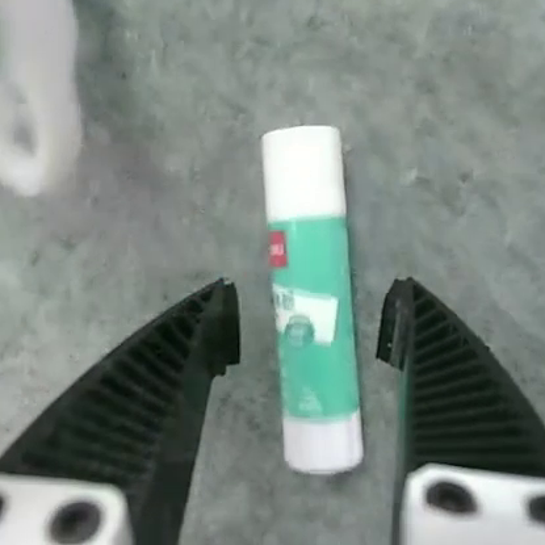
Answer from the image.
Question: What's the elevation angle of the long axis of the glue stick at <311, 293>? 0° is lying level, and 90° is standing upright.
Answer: 2°.

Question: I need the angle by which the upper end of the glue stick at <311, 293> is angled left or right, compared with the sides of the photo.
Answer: Left by 6°.

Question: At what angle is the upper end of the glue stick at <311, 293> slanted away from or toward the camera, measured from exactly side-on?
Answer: Toward by 8°.

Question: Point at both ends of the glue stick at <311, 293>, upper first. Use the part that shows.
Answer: <294, 127> and <330, 473>

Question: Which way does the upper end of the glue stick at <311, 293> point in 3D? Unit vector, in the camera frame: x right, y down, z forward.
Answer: x=-0.10, y=-0.99, z=-0.09

